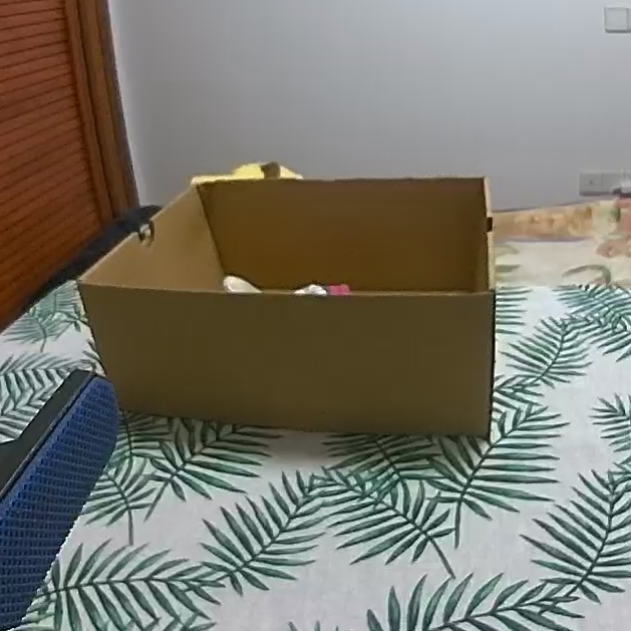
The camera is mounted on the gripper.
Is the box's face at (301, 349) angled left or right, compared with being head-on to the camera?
left
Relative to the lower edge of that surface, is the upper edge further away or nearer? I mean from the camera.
nearer
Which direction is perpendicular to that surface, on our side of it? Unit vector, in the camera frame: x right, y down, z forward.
x=-0.22, y=0.54, z=-0.81
